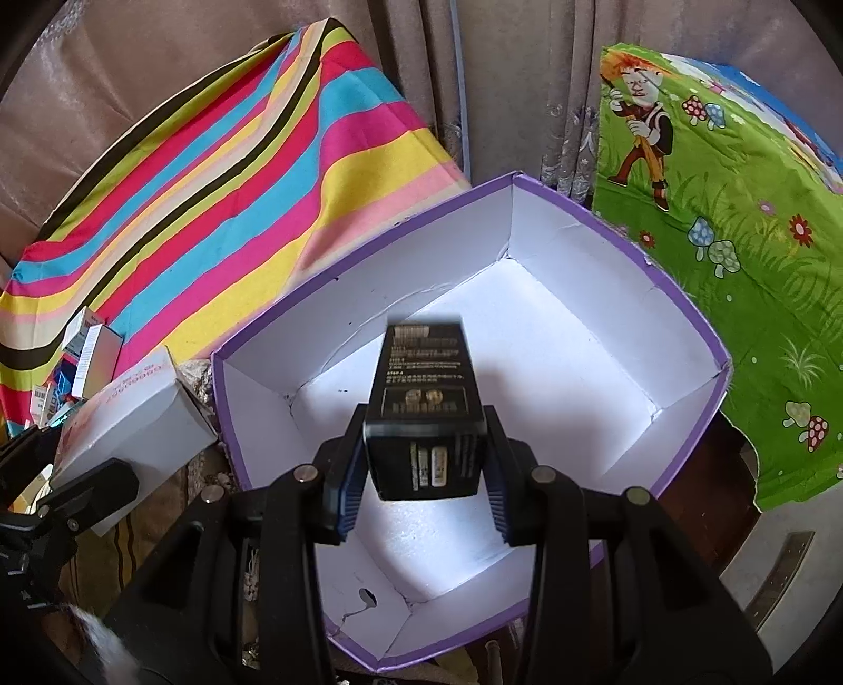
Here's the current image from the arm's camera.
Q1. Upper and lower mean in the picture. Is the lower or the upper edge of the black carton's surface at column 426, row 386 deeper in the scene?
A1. The upper edge.

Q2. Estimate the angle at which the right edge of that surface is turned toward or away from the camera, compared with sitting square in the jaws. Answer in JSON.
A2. {"direction": "none", "degrees": 0}

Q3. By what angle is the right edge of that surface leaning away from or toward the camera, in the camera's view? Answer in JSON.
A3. {"direction": "none", "degrees": 0}

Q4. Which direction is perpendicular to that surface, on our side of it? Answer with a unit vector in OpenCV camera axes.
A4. x=-0.01, y=-0.80, z=-0.59

